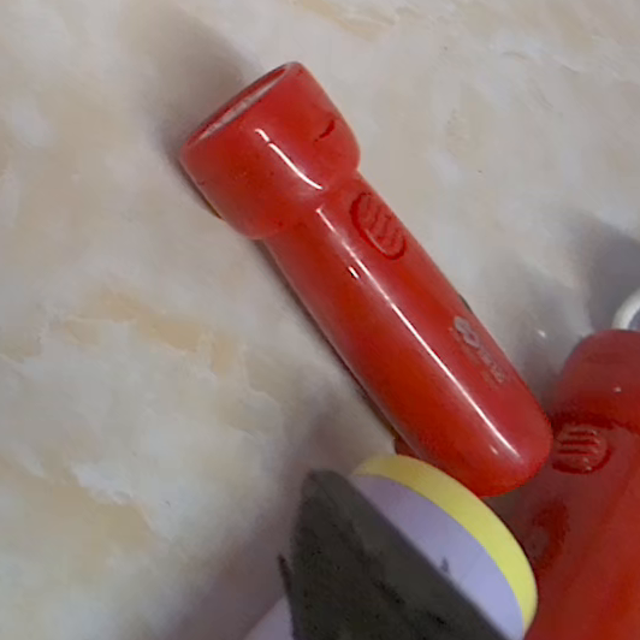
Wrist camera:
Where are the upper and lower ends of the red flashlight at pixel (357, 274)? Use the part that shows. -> (230, 100) and (513, 488)
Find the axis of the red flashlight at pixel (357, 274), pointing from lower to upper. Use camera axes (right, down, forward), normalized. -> (-0.54, -0.76, -0.36)
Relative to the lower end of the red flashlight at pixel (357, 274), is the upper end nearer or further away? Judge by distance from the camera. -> Nearer.
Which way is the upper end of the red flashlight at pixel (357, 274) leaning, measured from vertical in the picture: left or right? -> Left.
